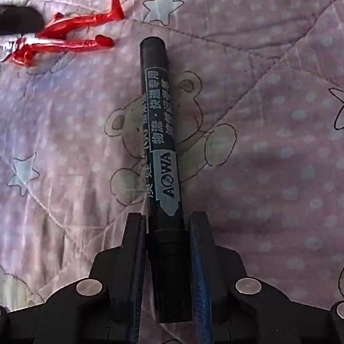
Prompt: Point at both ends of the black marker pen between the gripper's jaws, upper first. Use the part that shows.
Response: (151, 36) and (174, 323)

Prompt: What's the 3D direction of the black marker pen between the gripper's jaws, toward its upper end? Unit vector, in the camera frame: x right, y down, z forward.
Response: x=-0.08, y=-0.91, z=0.41

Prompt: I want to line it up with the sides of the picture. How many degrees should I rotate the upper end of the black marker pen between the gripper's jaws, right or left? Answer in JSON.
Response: {"turn": "right", "degrees": 4}

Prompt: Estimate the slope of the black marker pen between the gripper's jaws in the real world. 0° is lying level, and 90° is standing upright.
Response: 1 degree

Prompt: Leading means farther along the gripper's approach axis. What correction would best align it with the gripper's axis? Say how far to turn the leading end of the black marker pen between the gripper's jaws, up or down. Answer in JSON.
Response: {"turn": "down", "degrees": 45}

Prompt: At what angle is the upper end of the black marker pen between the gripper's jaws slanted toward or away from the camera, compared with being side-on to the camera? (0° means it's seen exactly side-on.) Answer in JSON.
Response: {"direction": "away", "degrees": 28}

